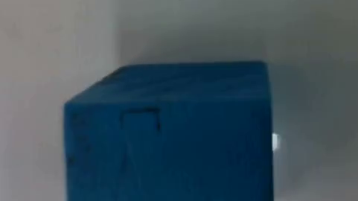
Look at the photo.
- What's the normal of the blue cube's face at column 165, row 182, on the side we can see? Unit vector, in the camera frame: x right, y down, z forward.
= (-0.18, 0.28, -0.94)
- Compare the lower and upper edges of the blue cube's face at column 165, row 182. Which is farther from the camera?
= Lower
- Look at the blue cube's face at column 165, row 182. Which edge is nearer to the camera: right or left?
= Right
